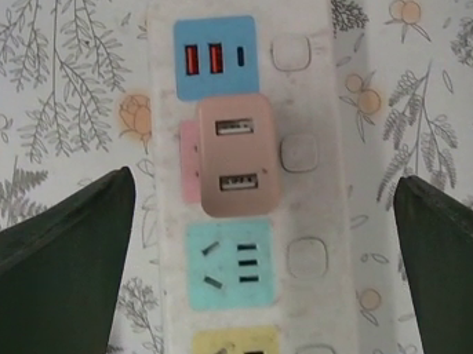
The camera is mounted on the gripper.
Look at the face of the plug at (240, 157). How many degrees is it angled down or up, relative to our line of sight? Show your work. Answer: Normal (right, down, forward): (-0.02, 0.00, -1.00)
Result: 2° up.
